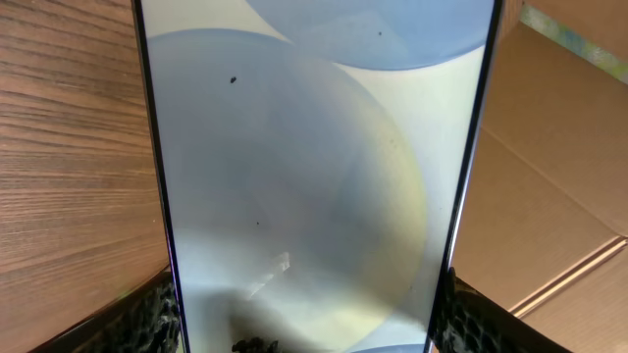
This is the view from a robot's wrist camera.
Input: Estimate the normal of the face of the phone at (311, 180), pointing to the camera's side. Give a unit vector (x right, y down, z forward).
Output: [0.01, 0.34, -0.94]
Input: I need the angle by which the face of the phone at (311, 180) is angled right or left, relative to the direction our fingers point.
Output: Right by 1°.
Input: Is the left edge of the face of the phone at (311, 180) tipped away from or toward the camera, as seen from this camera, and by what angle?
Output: 0°.
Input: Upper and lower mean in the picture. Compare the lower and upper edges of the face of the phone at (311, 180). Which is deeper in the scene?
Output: Lower.
